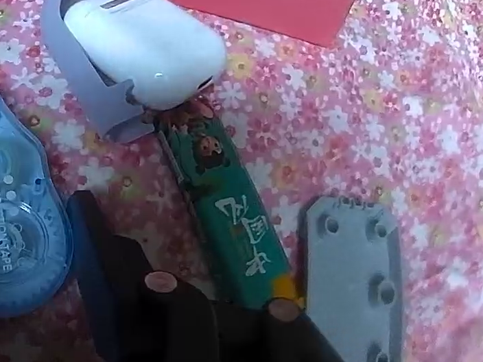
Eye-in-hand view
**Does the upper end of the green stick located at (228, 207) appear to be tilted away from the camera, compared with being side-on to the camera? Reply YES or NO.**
YES

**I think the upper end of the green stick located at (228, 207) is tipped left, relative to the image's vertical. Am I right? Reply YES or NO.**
YES

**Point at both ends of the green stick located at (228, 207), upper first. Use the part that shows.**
(176, 101) and (271, 316)

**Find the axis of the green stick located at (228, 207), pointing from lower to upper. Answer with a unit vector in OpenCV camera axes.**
x=-0.45, y=-0.86, z=0.24

